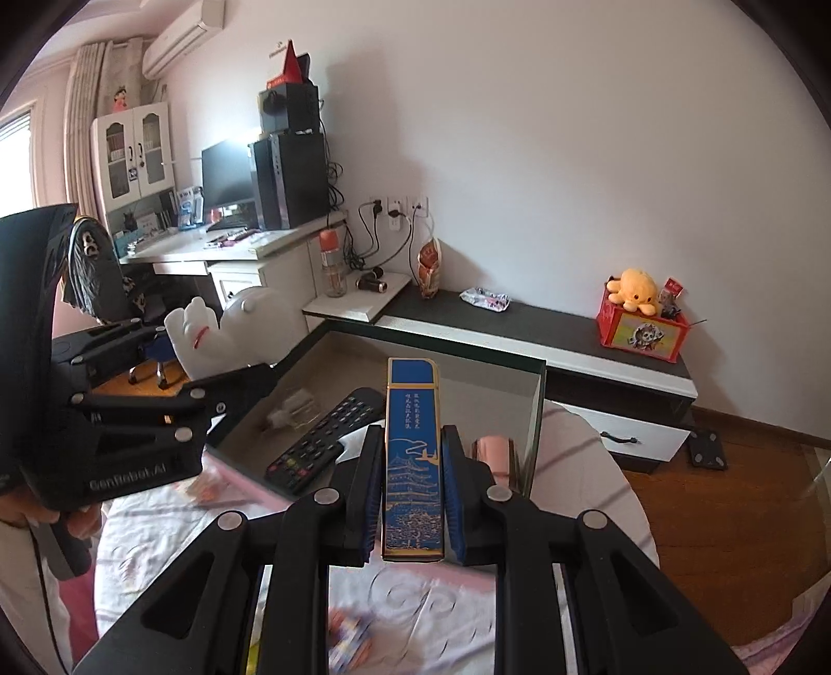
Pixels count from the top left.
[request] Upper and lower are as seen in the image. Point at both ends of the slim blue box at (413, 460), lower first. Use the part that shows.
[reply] (413, 561) and (413, 358)
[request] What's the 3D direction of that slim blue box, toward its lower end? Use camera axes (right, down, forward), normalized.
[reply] x=0.00, y=0.69, z=-0.72
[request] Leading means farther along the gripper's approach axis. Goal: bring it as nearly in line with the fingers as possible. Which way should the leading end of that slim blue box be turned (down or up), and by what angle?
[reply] turn it down by 32 degrees
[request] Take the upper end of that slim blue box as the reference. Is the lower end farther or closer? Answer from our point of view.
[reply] closer
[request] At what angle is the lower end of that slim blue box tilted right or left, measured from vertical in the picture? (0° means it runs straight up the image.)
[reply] 0 degrees
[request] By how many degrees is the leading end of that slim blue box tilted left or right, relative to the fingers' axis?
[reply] right by 1 degree
